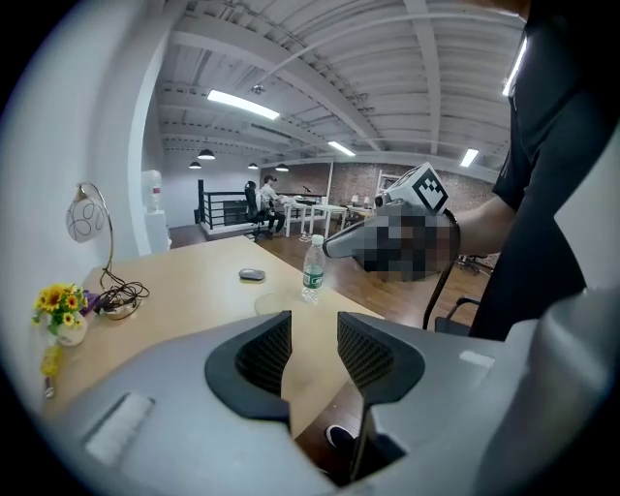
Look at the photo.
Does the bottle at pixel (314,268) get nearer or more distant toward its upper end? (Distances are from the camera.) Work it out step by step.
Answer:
Ends: upper (318,234); lower (309,302)
Axis, lower to upper (right, down, forward): x=0.11, y=-0.96, z=-0.25
Result: nearer
